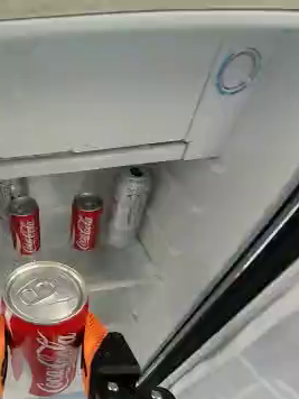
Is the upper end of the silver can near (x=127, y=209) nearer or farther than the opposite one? Nearer.
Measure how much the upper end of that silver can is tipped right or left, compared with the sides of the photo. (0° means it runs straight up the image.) Right by 13 deg.
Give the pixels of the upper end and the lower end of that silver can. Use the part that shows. (x=137, y=167) and (x=119, y=247)
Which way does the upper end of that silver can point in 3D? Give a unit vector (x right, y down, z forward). [0.19, -0.82, -0.54]
